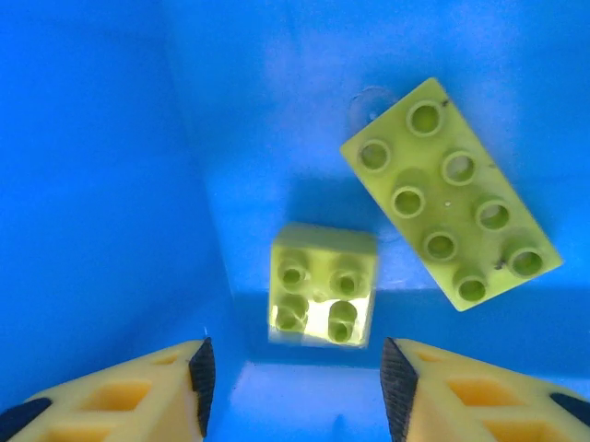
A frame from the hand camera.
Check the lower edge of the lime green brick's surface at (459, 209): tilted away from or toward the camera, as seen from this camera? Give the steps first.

Normal (right, down, forward): [-0.26, 0.33, -0.91]
Result: Away.

